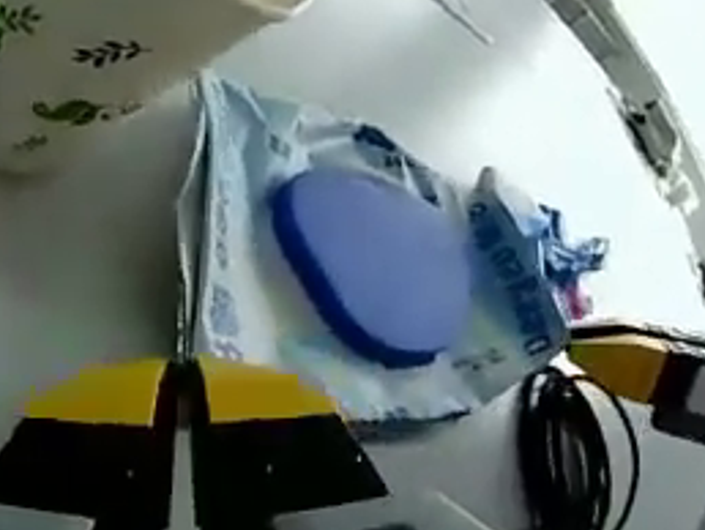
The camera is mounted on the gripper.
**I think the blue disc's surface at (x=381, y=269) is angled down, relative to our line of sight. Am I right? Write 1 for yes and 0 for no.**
0

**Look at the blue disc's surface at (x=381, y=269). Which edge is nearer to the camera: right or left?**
left

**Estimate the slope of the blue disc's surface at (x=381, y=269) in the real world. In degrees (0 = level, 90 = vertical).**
5 degrees

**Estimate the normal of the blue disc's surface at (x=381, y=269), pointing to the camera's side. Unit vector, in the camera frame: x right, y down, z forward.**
(0.71, -0.32, -0.63)

